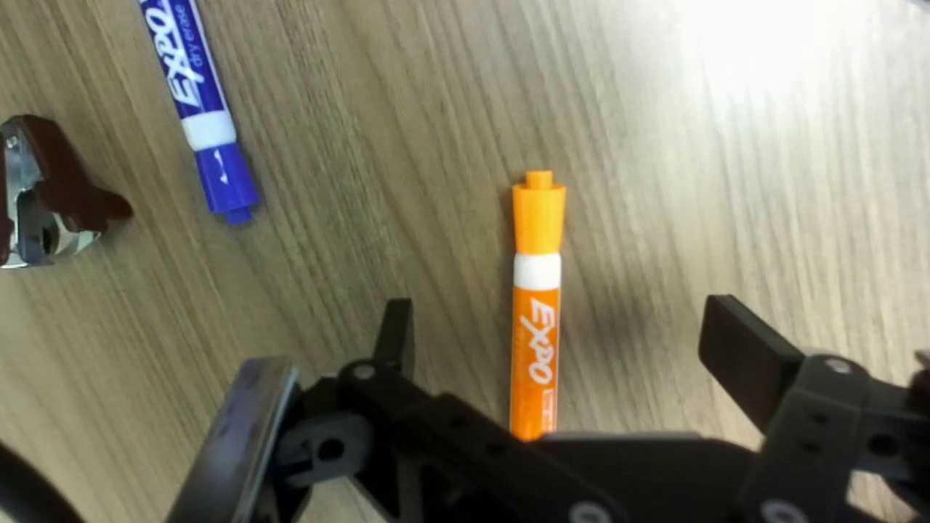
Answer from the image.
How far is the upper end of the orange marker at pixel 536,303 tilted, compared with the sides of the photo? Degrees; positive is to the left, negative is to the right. -1
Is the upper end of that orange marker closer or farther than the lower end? closer
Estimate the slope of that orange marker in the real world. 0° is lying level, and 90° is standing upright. 0 degrees
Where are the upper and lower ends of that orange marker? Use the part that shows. 539,171 and 532,440
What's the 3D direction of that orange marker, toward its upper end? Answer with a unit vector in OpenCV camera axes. (-0.01, -0.97, -0.24)
